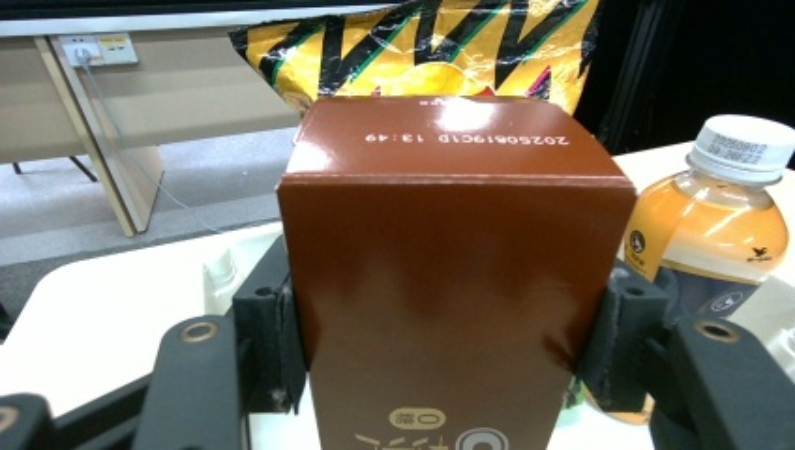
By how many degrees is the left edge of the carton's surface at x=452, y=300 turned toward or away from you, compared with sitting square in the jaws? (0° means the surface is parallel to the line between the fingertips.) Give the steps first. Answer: Normal (right, down, forward): (0.01, 0.51, -0.86)
Line between the fingertips: (1.00, 0.00, 0.00)
Result: 0°.
